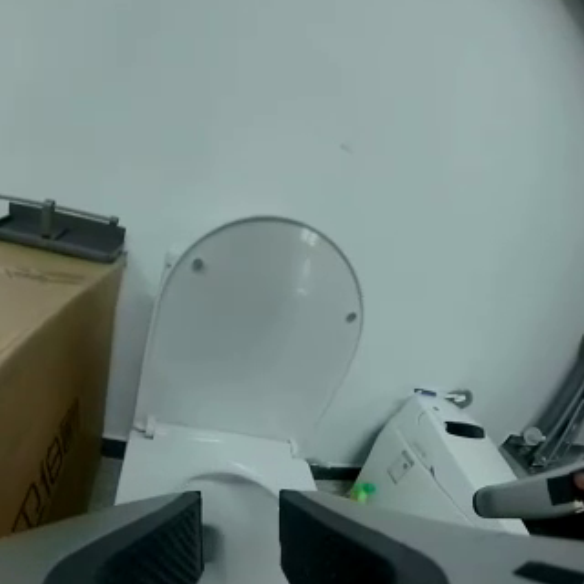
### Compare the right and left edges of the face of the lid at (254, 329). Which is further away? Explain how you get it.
Normal (right, down, forward): [0.35, 0.17, -0.92]
Result: The right edge.

